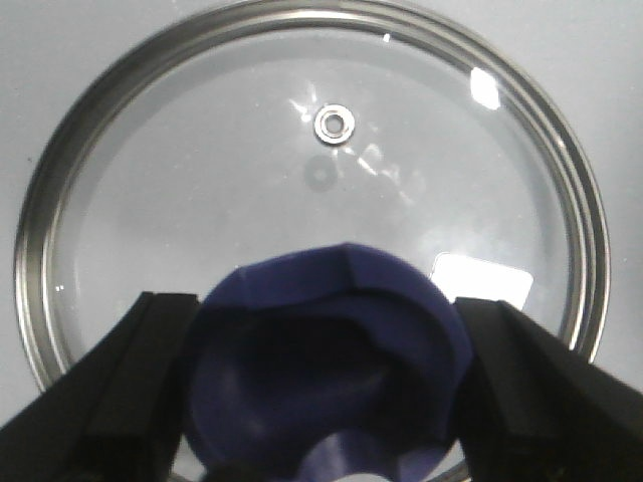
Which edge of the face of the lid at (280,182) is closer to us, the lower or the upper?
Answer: Upper.
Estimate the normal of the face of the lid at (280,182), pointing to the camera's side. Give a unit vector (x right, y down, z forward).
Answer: x=0.04, y=0.28, z=-0.96
